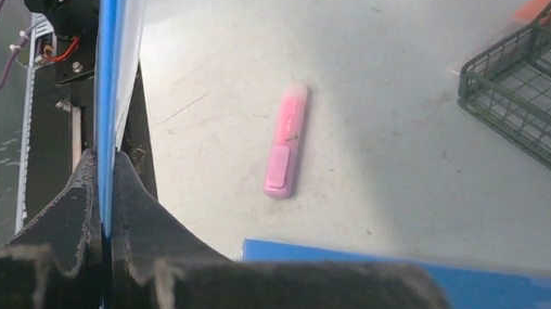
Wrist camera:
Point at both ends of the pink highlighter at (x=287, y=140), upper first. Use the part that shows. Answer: (x=297, y=83) and (x=276, y=198)
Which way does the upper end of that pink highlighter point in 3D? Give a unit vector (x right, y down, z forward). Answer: [0.17, -0.85, 0.50]
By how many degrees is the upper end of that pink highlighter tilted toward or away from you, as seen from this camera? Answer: away by 32 degrees
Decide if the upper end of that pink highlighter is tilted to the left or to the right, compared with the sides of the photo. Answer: right
